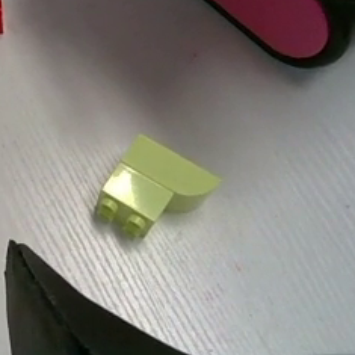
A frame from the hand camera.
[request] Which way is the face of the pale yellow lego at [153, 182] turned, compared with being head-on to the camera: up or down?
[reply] up
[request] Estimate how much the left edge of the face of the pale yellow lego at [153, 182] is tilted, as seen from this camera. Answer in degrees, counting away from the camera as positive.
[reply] -10
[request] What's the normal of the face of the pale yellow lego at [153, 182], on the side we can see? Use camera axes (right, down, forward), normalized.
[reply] [0.19, -0.34, -0.92]
